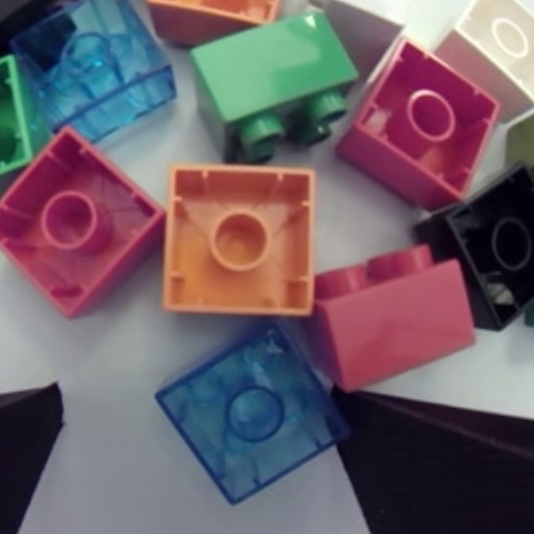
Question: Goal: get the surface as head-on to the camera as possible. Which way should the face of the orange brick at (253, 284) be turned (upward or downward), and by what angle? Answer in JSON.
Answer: {"turn": "down", "degrees": 9}

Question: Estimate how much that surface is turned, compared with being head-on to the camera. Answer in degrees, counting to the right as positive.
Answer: 5

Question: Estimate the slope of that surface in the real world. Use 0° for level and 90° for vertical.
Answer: 8°

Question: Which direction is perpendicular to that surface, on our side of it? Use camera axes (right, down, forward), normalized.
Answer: x=0.11, y=-0.19, z=-0.98

